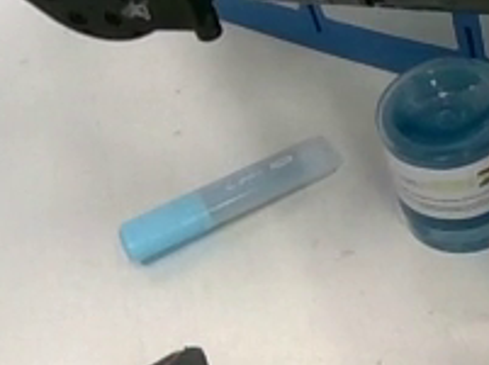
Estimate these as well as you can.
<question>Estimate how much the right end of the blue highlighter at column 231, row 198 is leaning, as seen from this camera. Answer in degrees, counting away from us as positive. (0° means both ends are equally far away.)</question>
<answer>4</answer>
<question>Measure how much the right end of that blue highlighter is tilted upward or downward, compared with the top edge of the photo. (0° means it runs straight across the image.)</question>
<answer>Upward by 25 degrees</answer>
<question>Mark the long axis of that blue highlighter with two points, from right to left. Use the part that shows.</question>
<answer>column 335, row 149 and column 124, row 249</answer>
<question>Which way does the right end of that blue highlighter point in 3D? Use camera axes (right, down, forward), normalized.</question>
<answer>[0.90, -0.43, 0.08]</answer>
